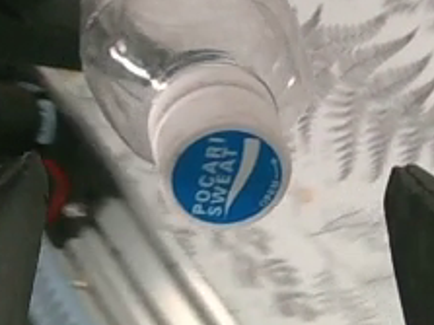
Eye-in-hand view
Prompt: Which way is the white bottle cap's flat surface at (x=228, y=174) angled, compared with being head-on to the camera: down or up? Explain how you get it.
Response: Normal (right, down, forward): (0.12, 0.49, -0.86)
Result: Down.

